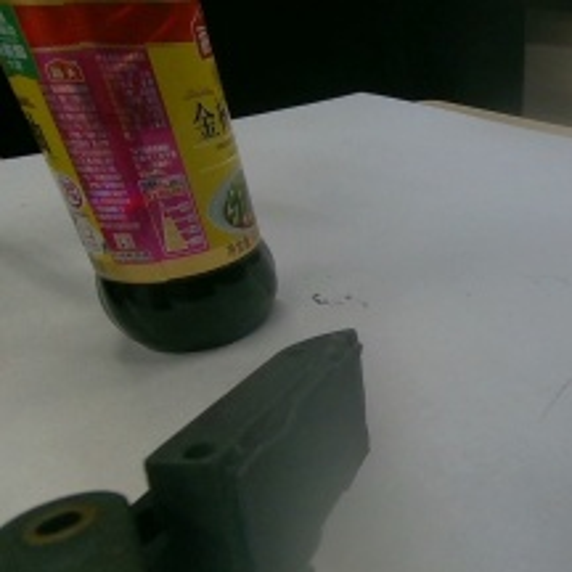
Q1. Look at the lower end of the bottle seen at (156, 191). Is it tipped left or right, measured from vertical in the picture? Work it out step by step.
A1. Ends: lower (213, 347); upper (85, 1)
Result: right

